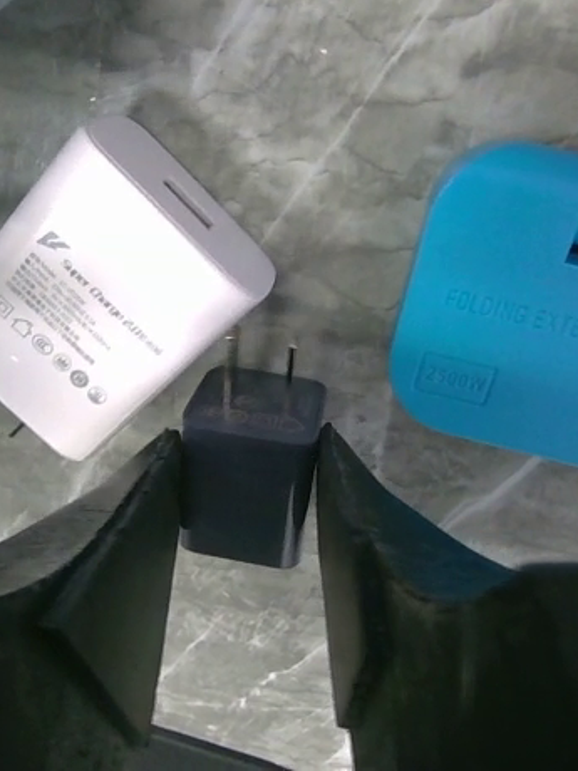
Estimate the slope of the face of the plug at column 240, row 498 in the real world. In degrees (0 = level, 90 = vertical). 1°
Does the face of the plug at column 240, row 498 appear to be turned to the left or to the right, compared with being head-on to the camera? left
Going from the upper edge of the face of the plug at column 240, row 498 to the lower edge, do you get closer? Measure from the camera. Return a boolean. false
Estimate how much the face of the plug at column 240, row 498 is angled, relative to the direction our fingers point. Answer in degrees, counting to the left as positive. 10
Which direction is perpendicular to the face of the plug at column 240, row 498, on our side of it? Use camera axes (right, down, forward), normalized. x=-0.15, y=0.45, z=-0.88
